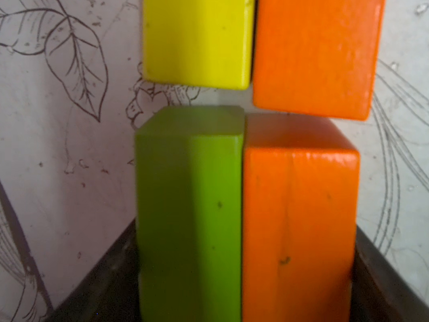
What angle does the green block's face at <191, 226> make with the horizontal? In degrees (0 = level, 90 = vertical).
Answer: 5 deg
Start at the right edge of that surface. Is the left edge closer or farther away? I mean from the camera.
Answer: Farther away
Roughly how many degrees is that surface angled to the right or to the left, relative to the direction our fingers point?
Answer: 4 deg left
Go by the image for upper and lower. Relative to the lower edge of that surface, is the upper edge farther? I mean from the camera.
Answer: No
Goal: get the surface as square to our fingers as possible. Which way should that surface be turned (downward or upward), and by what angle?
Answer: Turn it 20 deg down
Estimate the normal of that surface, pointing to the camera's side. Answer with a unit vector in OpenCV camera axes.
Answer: [-0.17, 0.39, -0.91]
